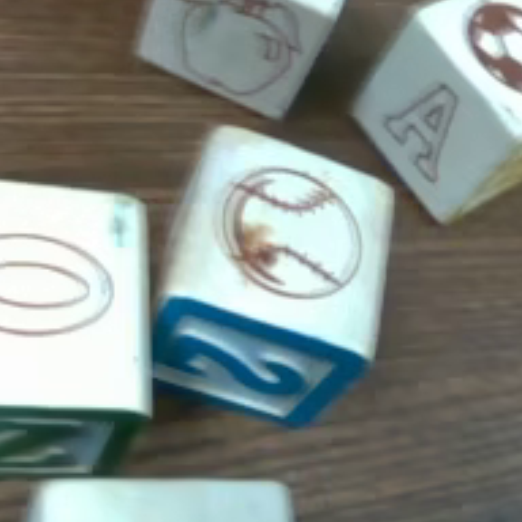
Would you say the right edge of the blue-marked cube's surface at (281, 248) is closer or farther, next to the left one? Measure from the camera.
Farther.
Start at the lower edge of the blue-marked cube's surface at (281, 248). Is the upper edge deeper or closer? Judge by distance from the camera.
Deeper.
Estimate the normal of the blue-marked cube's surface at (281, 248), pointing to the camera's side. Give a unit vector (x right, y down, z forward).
[0.30, -0.47, -0.83]
